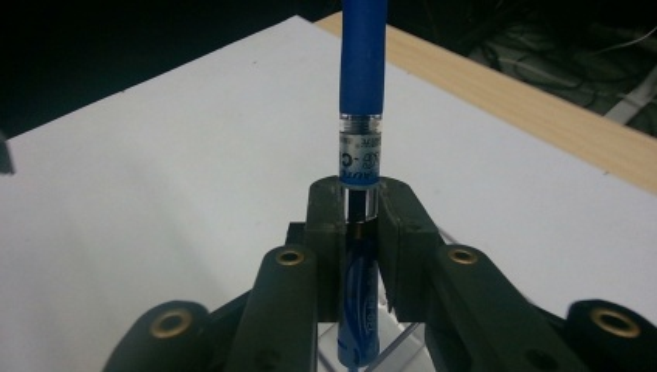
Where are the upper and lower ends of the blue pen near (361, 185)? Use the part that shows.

(361, 0) and (361, 370)

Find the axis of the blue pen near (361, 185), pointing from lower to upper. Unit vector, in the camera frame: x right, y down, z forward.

[-0.02, -0.98, -0.20]

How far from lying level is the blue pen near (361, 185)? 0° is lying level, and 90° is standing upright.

51 deg

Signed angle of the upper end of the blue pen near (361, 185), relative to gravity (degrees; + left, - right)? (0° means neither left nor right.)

2

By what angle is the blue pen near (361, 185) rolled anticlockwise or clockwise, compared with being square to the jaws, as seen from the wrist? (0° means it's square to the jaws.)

anticlockwise by 1 deg

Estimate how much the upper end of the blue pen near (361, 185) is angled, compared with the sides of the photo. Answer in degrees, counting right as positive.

0

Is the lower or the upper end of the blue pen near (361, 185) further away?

lower

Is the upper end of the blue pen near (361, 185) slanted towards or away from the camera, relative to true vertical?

away

